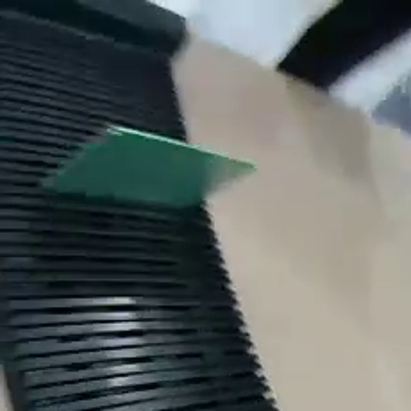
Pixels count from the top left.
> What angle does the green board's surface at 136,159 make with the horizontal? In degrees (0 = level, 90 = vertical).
80 degrees.
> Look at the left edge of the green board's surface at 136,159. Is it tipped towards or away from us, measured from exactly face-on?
Towards.
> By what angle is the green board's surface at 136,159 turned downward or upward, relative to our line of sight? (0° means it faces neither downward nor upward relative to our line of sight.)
Down by 64 degrees.
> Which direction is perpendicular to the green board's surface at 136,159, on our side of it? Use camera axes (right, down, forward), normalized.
x=0.20, y=0.92, z=-0.34
